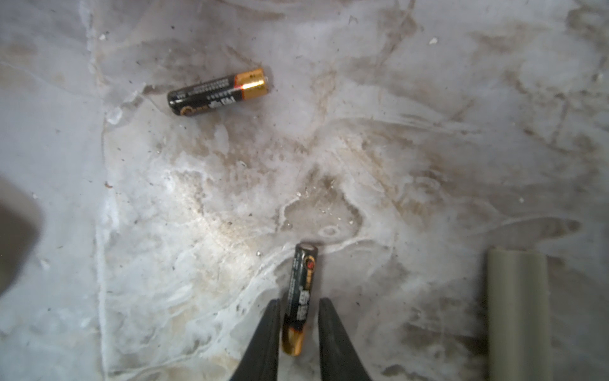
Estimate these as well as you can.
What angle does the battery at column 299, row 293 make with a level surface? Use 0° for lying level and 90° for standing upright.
1 degree
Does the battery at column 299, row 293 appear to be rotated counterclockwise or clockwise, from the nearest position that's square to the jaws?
Clockwise
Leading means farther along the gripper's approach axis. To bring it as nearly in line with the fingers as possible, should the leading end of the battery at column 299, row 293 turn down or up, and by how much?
Turn it down by 65 degrees
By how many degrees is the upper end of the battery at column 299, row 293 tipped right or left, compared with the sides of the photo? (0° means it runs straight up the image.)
Right by 9 degrees
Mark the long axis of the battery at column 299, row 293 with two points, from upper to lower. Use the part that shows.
column 306, row 242 and column 289, row 355
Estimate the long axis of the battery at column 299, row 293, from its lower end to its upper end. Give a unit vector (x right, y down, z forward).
x=0.16, y=-0.99, z=-0.04
